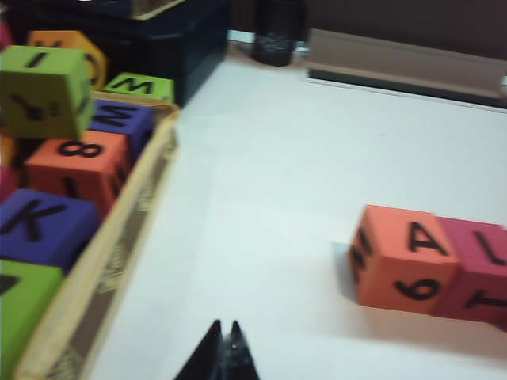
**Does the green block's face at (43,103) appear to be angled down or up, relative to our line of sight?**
down

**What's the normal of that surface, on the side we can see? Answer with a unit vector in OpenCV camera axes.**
x=0.10, y=0.63, z=-0.77

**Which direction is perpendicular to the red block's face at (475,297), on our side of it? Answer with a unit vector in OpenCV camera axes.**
x=-0.08, y=0.62, z=-0.78

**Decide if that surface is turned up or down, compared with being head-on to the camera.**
down

